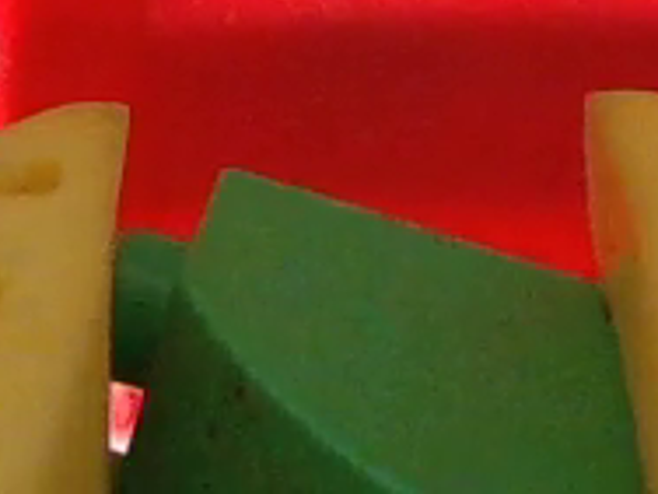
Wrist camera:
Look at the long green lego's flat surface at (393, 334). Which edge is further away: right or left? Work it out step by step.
Normal (right, down, forward): x=0.14, y=-0.84, z=-0.52
Result: Right.
